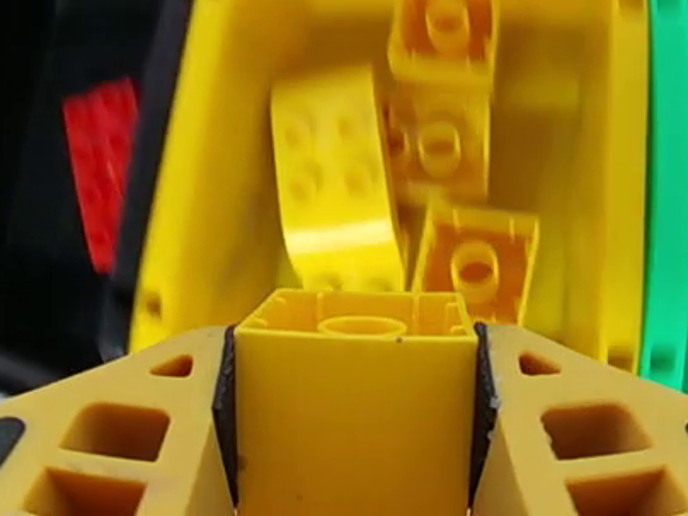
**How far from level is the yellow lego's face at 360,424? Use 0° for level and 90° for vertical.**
14 degrees.

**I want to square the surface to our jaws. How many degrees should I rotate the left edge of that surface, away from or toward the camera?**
Turn it 4 degrees toward the camera.

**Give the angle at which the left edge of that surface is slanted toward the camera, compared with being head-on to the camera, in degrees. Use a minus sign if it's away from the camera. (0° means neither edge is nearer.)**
-4

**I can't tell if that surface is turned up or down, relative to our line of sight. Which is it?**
Down.

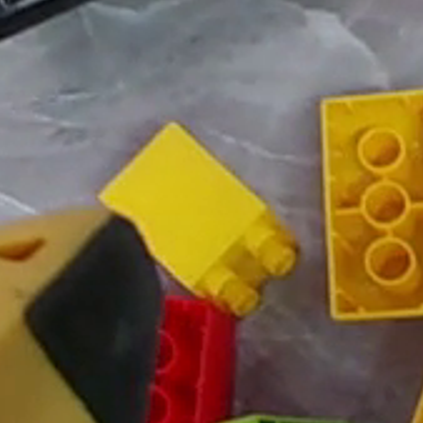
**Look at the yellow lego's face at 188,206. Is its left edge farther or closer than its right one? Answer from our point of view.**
Farther.

